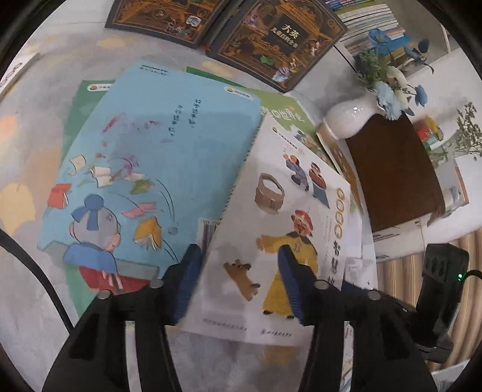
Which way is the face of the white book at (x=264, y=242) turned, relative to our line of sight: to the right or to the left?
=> To the right
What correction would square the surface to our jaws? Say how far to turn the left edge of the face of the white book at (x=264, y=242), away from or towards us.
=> Turn it away from us by 27 degrees
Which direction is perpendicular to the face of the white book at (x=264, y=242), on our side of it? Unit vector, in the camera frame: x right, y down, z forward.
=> (0.48, -0.32, -0.82)
